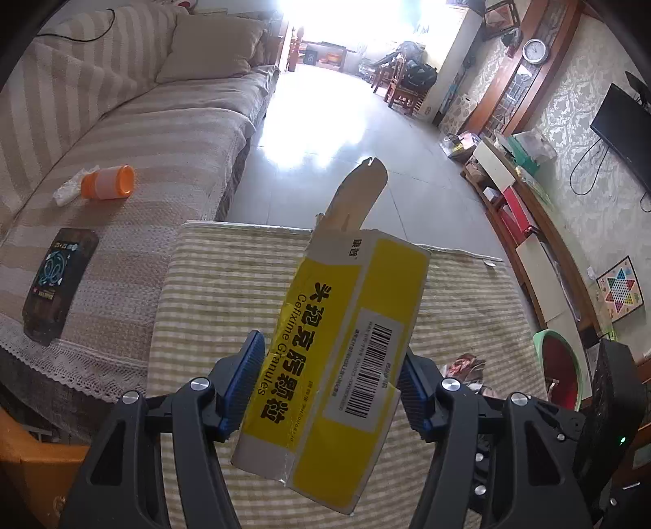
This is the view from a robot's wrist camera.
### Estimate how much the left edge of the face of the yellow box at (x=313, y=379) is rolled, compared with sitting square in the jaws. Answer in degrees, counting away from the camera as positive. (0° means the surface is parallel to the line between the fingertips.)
6

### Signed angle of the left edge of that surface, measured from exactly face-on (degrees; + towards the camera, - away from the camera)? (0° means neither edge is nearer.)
-8

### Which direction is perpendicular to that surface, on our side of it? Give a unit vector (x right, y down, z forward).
(-0.08, -0.46, -0.88)

